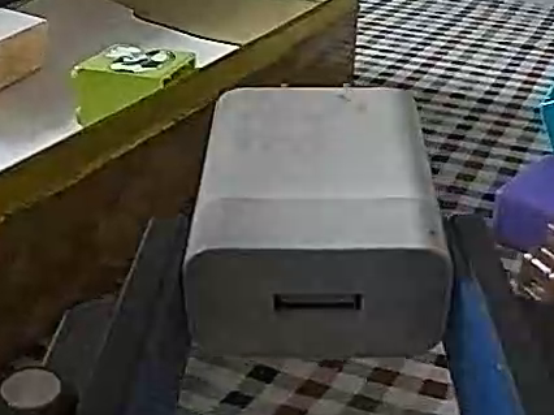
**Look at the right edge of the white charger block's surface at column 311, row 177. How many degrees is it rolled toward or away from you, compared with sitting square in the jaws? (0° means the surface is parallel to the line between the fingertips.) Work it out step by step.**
Normal (right, down, forward): (-0.01, -0.78, -0.62)
Line between the fingertips: (1.00, 0.01, -0.04)
Result: 1 deg away from me

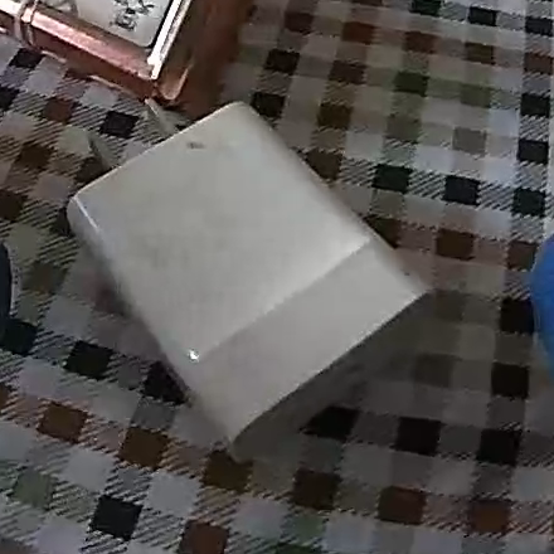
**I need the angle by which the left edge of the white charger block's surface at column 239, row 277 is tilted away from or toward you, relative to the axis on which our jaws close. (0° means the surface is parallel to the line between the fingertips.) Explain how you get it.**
Normal (right, down, forward): (-0.02, -0.45, -0.89)
Line between the fingertips: (1.00, 0.00, 0.02)
Result: 2 deg away from me

